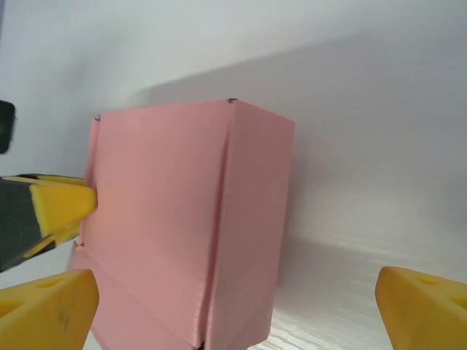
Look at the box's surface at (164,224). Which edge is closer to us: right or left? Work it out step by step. Normal (right, down, forward): (-0.66, -0.11, -0.74)
Result: right
